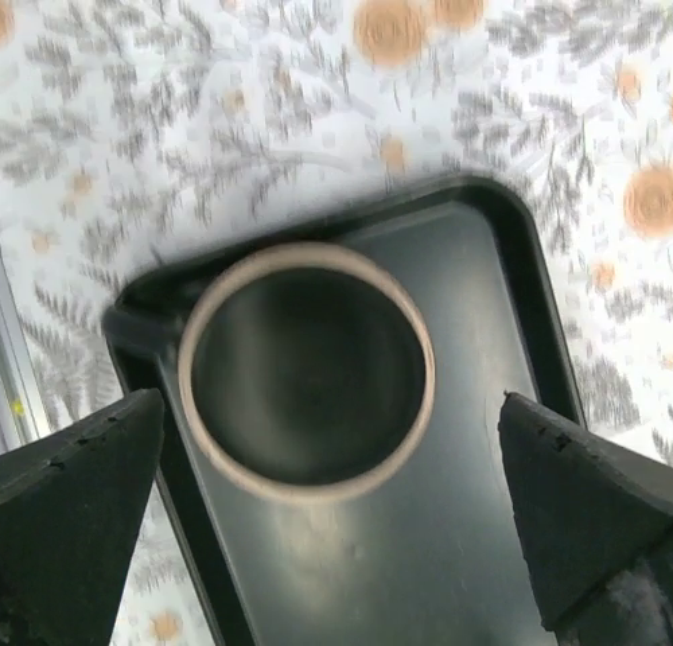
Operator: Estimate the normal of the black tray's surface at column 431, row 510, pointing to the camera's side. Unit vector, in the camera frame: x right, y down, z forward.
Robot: [0.02, 0.12, -0.99]
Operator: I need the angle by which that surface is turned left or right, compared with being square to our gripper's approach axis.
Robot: right by 1 degree
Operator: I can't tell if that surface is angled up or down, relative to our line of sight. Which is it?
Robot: down
